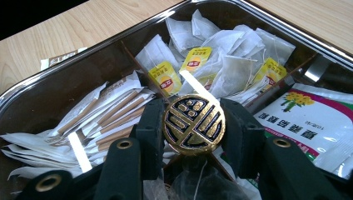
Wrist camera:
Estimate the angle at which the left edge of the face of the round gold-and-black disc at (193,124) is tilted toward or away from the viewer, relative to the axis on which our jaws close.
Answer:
away by 4°
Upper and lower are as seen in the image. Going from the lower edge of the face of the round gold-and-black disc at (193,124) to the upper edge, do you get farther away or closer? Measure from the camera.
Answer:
farther away
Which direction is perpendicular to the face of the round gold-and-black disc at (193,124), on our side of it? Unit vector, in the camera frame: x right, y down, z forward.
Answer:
[-0.06, -0.51, -0.86]
